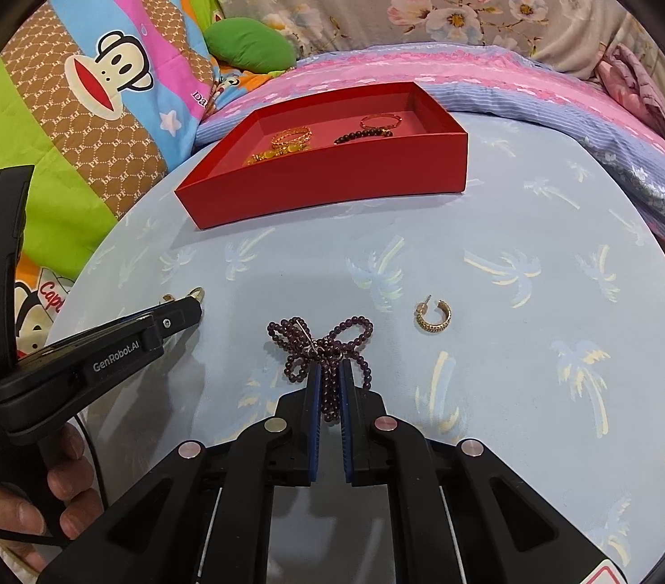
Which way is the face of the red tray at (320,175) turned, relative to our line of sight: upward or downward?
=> downward
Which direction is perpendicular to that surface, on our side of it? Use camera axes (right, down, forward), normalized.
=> x=-0.07, y=0.82, z=-0.57
